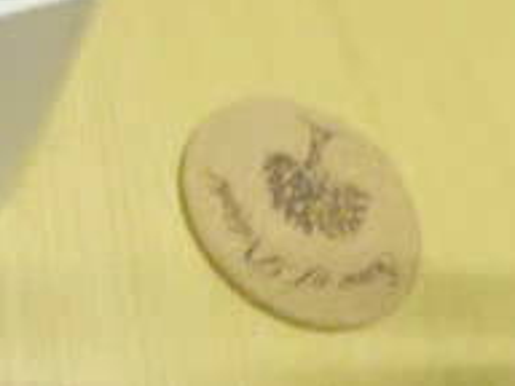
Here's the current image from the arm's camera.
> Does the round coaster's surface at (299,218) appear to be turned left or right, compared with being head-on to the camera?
right
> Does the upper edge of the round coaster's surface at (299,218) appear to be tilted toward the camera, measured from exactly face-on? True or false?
false
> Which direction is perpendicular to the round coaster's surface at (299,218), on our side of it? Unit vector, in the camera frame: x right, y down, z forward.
(0.46, -0.50, -0.74)
